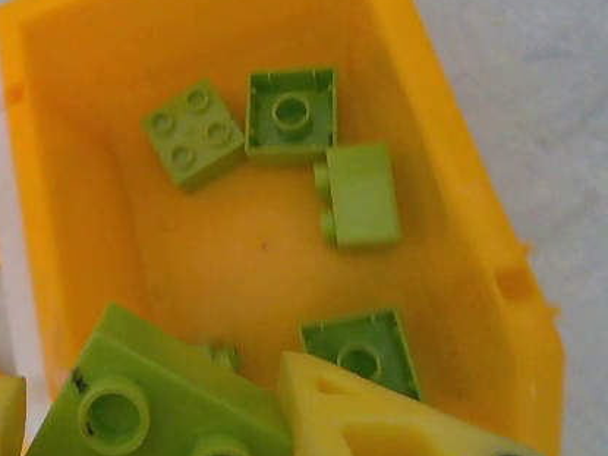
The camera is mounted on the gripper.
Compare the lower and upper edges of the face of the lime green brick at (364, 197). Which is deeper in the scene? upper
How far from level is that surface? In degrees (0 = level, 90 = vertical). 2°
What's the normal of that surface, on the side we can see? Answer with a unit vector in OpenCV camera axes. (-0.04, -0.14, -0.99)
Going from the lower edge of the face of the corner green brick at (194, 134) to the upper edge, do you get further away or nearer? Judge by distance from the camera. further away
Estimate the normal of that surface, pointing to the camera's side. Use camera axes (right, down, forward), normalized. (-0.07, -0.12, -0.99)
